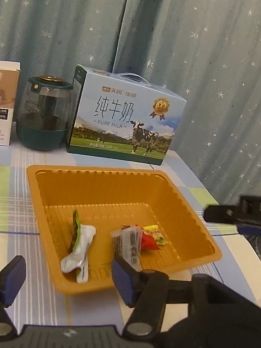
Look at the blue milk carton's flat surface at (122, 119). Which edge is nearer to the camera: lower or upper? The upper edge.
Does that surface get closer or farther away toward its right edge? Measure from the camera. Farther away.
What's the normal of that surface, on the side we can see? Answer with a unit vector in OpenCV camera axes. (0.34, 0.53, -0.77)
